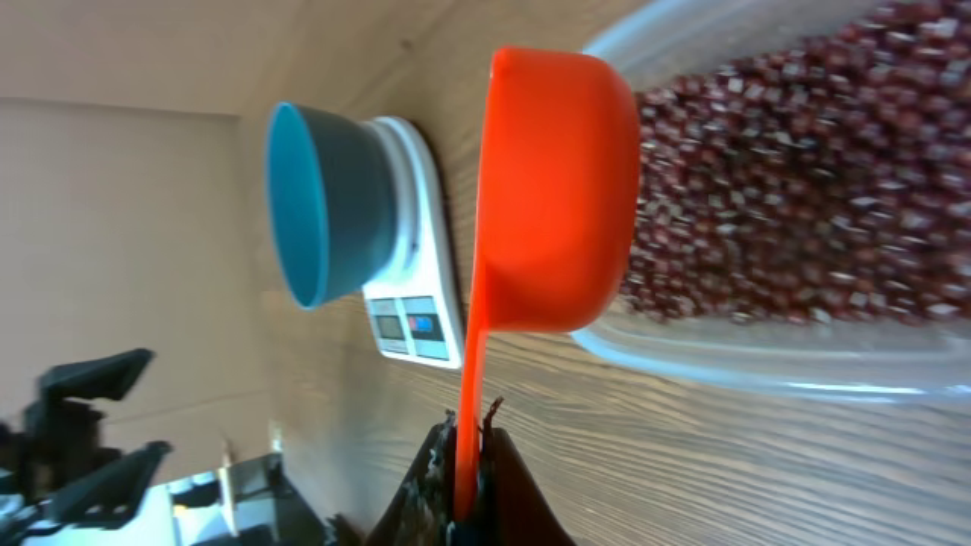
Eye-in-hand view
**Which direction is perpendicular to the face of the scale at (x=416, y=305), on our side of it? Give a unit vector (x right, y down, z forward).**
(-0.79, 0.21, -0.58)

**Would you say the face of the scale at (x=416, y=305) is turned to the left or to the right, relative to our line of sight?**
to the left

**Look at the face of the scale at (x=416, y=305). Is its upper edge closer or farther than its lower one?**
closer

